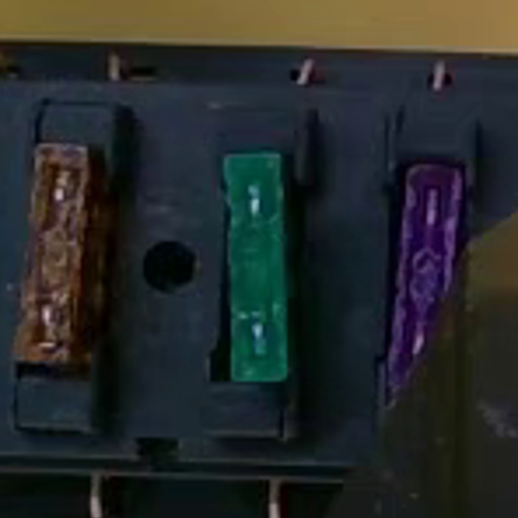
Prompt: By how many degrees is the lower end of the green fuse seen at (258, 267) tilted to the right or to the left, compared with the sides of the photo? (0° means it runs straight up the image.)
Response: 1° right

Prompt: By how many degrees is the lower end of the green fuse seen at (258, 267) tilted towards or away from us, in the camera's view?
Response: 5° towards

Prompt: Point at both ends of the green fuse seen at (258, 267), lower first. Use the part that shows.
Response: (260, 383) and (255, 152)

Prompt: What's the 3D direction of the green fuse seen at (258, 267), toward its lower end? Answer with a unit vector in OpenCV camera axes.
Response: x=0.03, y=1.00, z=-0.09

